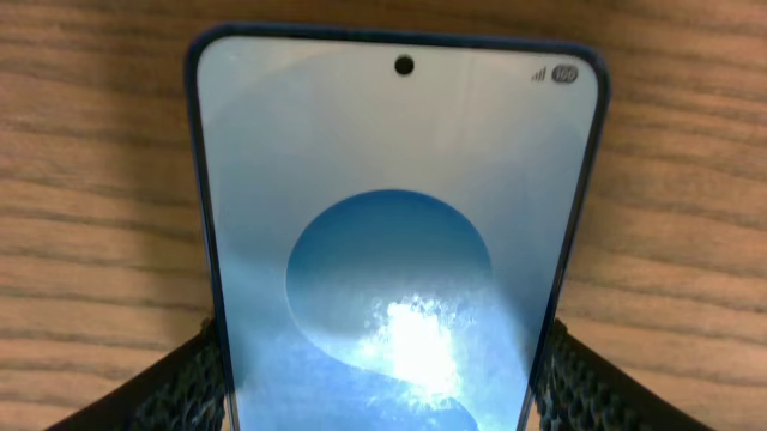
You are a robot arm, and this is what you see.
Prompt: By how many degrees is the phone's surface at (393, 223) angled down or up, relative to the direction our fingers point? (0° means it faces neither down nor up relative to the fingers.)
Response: 3° up

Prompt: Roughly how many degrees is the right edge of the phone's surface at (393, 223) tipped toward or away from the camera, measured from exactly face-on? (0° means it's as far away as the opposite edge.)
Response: 3° away from the camera

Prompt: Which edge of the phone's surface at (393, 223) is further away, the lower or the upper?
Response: the lower edge

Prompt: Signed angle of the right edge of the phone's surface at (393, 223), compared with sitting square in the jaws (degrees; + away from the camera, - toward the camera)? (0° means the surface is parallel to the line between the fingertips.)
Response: 2

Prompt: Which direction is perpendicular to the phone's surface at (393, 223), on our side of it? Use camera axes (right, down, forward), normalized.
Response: x=0.02, y=0.39, z=-0.92

